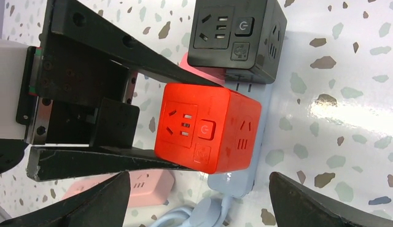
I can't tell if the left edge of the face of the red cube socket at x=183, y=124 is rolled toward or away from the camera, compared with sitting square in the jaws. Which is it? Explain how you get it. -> Normal (right, down, forward): [-0.57, -0.12, -0.81]
Line between the fingertips: [1.00, 0.00, -0.02]
Result: away
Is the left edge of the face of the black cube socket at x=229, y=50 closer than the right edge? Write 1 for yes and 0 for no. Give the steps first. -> Normal (right, down, forward): [-0.53, -0.08, -0.85]
Result: 0
